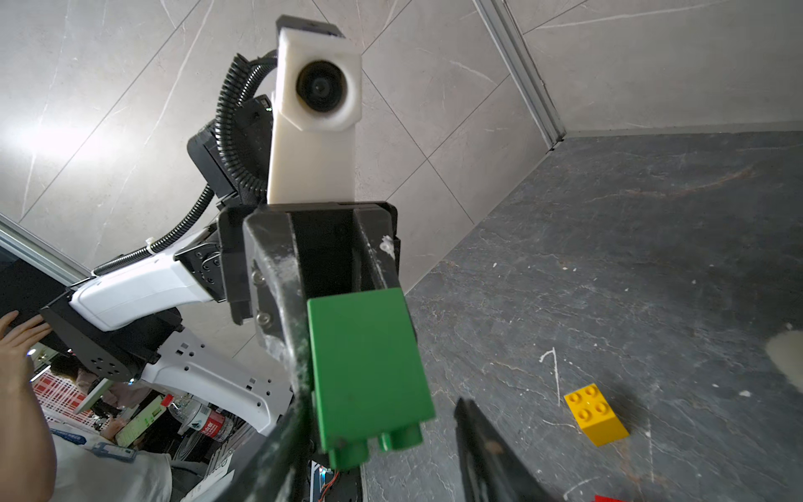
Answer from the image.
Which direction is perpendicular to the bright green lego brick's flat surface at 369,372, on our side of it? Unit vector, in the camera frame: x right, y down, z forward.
(0.13, -0.54, -0.83)
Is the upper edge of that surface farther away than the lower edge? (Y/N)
Y
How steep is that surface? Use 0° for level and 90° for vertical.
52°.
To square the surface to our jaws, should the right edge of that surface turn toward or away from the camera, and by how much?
Turn it toward the camera by 5°.
